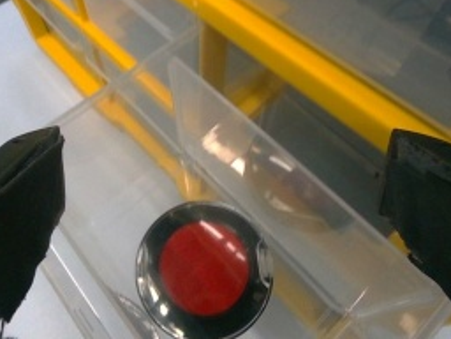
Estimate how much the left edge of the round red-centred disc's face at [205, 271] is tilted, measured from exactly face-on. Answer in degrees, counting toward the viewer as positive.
-3
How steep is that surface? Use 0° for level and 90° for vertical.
4°
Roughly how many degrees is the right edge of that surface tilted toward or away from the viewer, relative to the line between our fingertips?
toward by 6°
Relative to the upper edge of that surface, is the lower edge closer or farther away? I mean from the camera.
closer
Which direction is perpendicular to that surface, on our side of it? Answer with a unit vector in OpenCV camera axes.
(-0.01, -0.47, -0.88)
